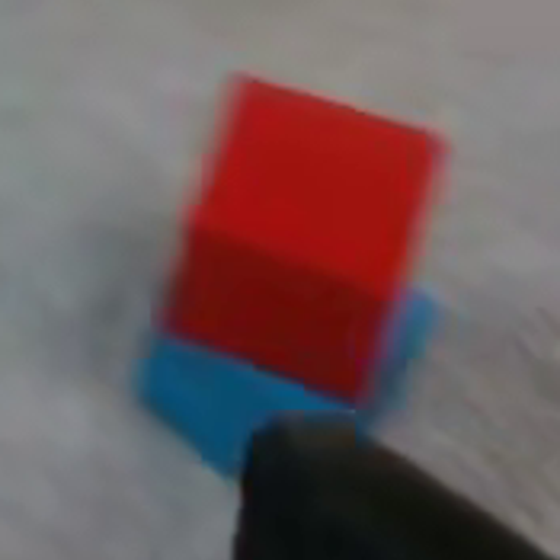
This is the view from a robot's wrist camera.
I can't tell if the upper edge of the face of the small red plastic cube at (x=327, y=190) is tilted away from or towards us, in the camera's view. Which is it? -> away
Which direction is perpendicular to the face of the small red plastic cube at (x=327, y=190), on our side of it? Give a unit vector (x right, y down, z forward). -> (0.14, -0.50, -0.85)
